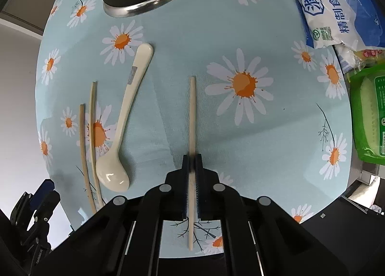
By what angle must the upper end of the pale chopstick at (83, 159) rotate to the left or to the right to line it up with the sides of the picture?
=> turn it right by 6 deg
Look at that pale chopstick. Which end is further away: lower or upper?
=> lower
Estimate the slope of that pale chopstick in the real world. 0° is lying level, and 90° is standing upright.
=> 0 deg
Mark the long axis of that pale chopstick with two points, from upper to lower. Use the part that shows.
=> (82, 104) and (94, 213)
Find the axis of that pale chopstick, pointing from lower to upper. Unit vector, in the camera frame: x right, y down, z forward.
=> [0.06, -0.99, -0.15]
